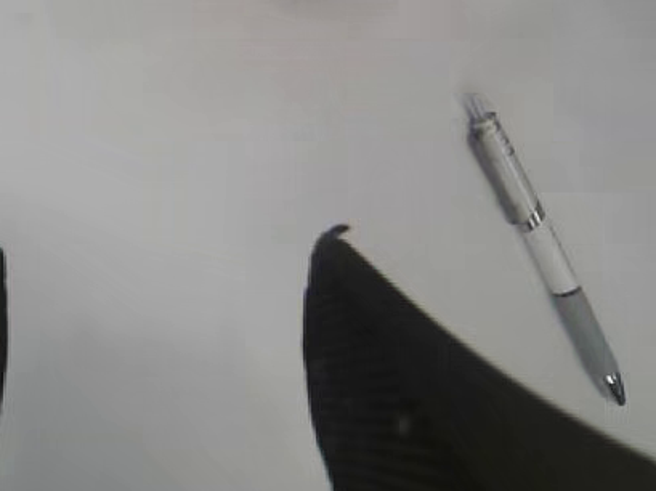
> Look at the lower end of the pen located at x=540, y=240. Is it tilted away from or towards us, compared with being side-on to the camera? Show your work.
Ends: lower x=621, y=405; upper x=467, y=96
Axis, upper to lower (right, down, forward): x=0.41, y=0.87, z=0.28
Result: away from us
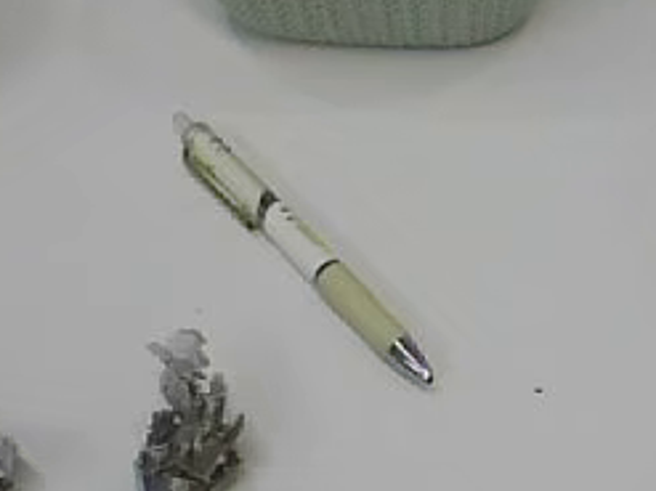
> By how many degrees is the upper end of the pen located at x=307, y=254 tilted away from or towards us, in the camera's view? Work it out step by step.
Ends: upper x=173, y=118; lower x=433, y=383
Axis, lower to upper (right, down, forward): x=-0.57, y=-0.58, z=0.59
Result: 37 degrees away from us
